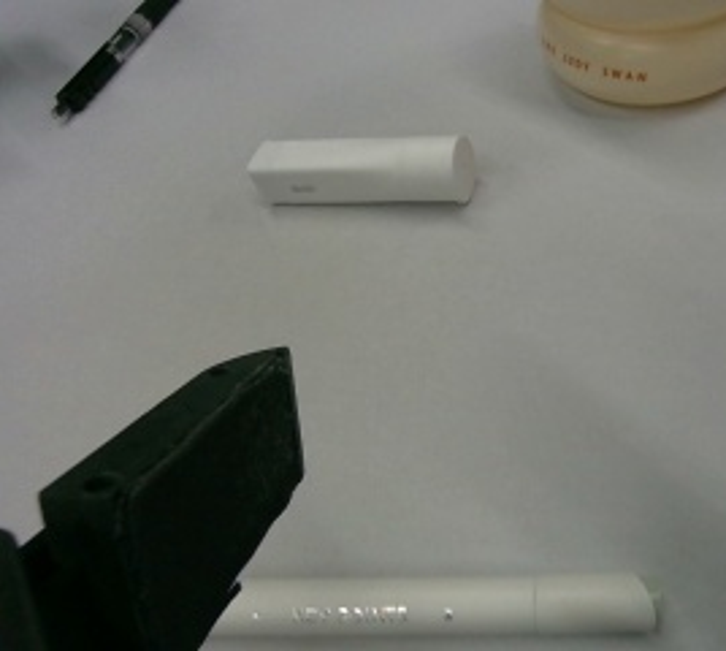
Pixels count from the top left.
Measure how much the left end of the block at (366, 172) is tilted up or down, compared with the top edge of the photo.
Down by 1°
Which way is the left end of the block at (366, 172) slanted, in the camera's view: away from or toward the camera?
Away
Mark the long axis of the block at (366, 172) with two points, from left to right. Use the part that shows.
(248, 175) and (474, 169)
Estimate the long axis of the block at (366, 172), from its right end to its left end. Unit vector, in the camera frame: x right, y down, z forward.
(-0.85, -0.05, 0.52)
